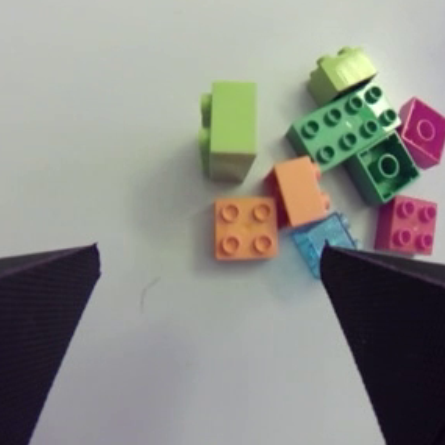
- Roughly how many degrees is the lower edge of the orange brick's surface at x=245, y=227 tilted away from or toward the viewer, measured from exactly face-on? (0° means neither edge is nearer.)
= toward by 3°
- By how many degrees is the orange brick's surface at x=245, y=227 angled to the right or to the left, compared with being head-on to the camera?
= right by 4°
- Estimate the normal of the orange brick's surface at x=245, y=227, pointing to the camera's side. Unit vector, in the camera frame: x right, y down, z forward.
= [0.00, -0.07, -1.00]
